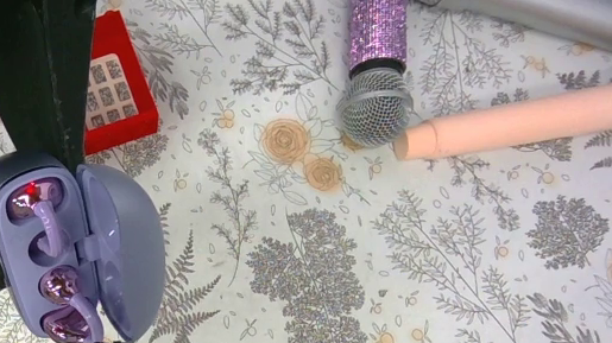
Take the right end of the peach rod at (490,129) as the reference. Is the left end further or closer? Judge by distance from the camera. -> Closer.
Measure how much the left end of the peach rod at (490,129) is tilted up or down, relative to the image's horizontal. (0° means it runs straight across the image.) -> 10° down.
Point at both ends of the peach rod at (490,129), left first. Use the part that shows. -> (394,146) and (611,106)
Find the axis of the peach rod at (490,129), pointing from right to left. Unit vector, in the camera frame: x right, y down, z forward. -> x=-0.94, y=0.14, z=-0.31
